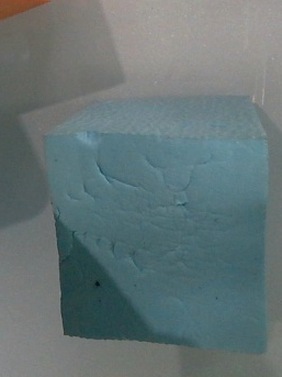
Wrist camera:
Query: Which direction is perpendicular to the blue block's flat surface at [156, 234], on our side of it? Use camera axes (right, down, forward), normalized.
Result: (-0.15, 0.31, -0.94)
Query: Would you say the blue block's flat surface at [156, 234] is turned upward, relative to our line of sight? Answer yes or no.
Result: No.
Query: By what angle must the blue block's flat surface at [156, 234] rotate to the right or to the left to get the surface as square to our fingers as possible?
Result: Turn it right by 14°.
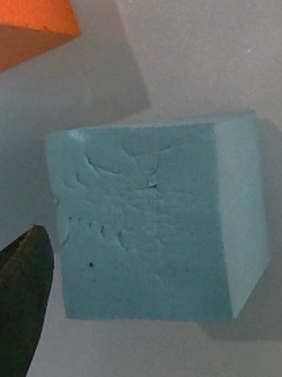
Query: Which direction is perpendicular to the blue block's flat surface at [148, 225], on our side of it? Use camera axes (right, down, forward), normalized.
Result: (-0.40, 0.14, -0.90)
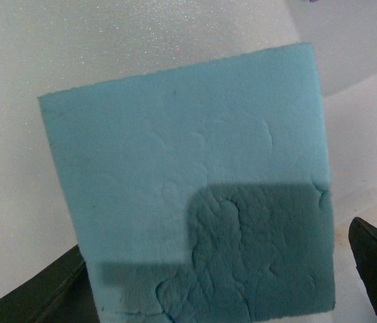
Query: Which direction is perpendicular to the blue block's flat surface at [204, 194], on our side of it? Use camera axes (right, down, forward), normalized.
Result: (-0.08, 0.11, -0.99)
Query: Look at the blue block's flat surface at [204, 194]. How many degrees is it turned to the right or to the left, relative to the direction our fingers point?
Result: Right by 1°.
